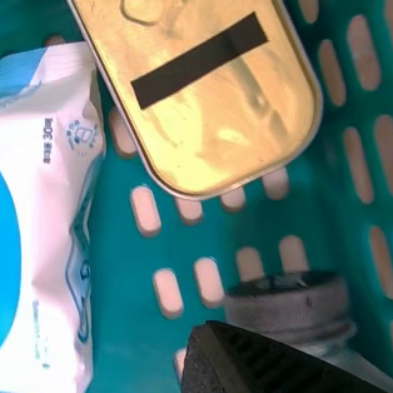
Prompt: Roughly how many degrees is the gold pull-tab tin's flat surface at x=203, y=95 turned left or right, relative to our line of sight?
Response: right by 2 degrees

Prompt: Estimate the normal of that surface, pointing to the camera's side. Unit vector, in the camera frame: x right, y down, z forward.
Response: x=0.03, y=-0.03, z=-1.00

